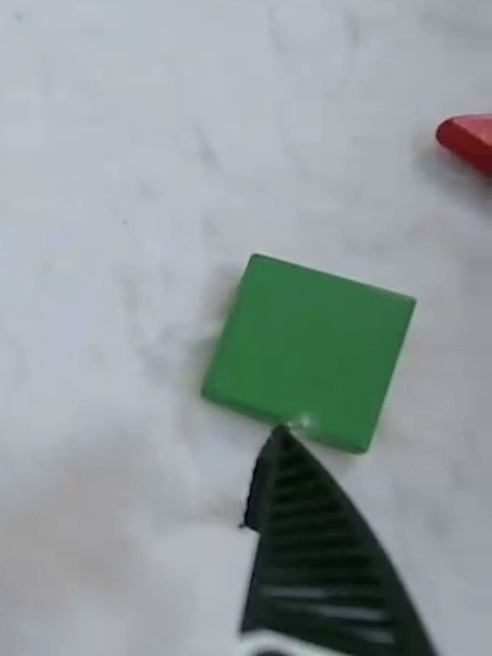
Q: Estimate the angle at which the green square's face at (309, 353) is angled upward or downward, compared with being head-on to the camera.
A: Upward by 16 deg
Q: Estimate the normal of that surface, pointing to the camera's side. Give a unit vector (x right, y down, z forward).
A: (0.01, -0.31, -0.95)
